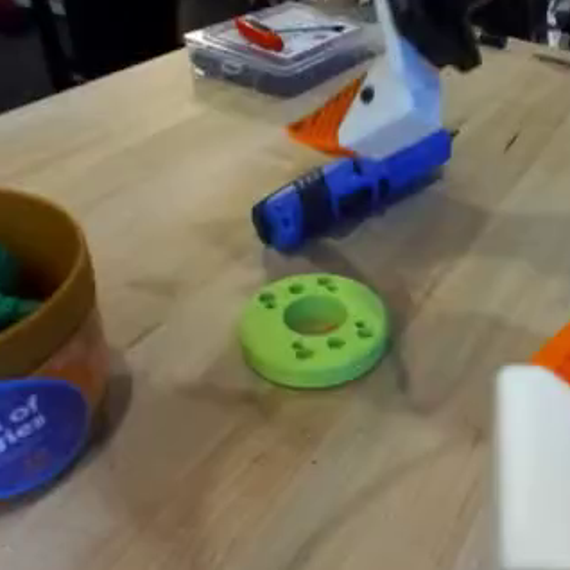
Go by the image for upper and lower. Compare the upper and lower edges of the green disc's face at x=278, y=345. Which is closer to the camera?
the lower edge
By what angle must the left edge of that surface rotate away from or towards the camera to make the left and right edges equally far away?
turn it 6° towards the camera
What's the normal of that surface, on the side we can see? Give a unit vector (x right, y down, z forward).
(-0.06, -0.79, -0.61)
